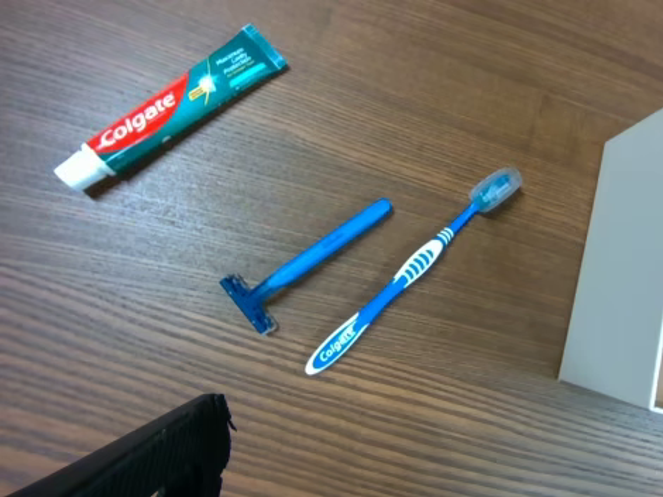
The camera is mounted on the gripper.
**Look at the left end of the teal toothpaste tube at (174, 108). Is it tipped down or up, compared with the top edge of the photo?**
Down.

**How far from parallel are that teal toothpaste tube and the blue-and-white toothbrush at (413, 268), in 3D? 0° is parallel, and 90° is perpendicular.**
5 degrees.

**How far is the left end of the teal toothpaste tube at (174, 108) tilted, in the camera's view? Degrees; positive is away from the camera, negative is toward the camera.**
-7

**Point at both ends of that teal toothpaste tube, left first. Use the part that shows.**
(65, 183) and (272, 41)

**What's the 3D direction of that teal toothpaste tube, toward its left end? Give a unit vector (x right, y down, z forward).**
[-0.72, 0.68, -0.15]

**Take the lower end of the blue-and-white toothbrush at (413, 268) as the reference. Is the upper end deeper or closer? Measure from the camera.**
Deeper.

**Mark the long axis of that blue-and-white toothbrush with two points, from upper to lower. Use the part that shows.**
(514, 167) and (308, 374)

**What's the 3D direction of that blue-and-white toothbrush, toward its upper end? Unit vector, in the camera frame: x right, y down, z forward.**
[0.72, -0.69, 0.07]

